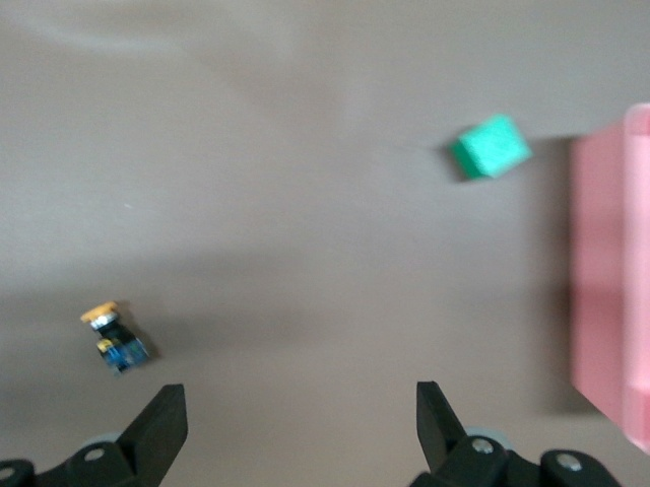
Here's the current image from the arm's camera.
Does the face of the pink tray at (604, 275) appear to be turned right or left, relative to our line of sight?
left
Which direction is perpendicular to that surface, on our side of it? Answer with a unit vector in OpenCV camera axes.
x=-1.00, y=0.04, z=0.05
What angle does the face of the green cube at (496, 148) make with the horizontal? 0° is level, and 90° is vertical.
3 deg
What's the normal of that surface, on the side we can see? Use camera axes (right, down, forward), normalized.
x=-0.03, y=0.02, z=-1.00
